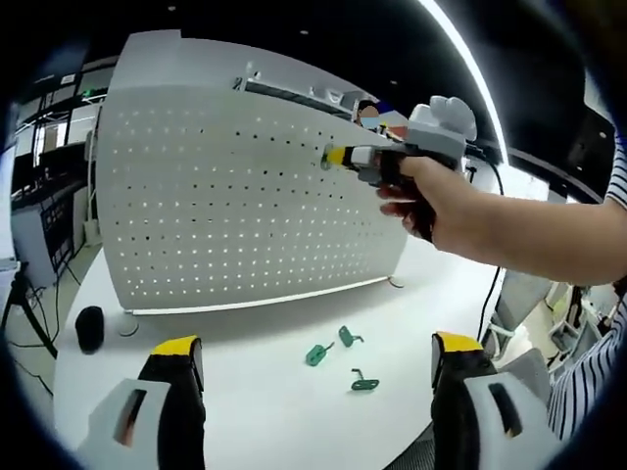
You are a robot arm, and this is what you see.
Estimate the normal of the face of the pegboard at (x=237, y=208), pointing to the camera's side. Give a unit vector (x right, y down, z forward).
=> (0.49, 0.41, -0.77)
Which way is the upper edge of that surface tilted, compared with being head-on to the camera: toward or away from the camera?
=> Toward the camera
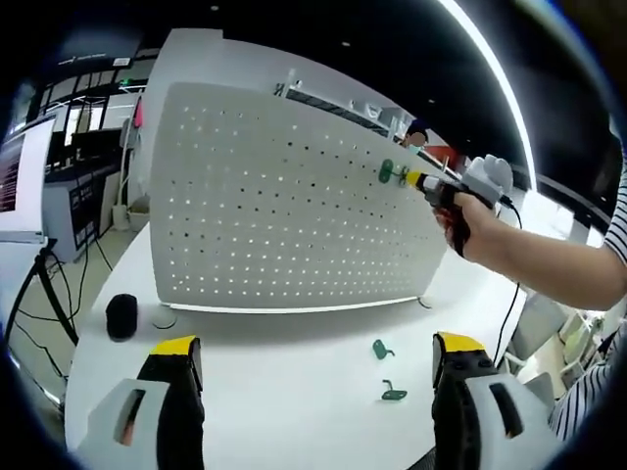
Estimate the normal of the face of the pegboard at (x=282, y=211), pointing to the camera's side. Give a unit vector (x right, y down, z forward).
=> (0.35, 0.41, -0.84)
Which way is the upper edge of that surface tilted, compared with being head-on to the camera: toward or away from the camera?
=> Toward the camera
